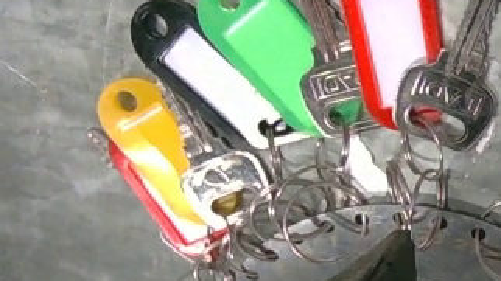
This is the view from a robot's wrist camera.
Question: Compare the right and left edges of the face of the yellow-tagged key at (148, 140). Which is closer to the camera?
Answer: Right.

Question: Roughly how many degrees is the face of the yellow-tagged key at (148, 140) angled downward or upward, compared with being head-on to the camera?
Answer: Down by 22°.

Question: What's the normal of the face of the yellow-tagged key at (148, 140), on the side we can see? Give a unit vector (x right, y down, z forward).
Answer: x=-0.29, y=0.33, z=-0.90

